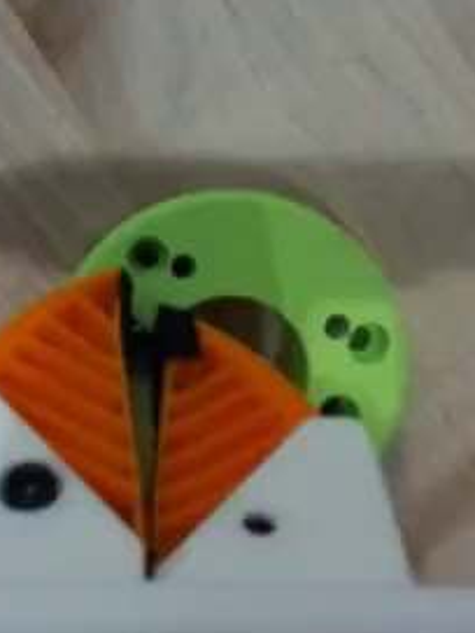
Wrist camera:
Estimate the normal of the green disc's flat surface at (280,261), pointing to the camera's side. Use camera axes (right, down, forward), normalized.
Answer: [0.15, -0.03, -0.99]
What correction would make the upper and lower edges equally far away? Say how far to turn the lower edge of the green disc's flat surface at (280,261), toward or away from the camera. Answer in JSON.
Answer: {"turn": "away", "degrees": 5}
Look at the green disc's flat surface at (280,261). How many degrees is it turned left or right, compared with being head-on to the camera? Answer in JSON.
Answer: {"direction": "right", "degrees": 12}
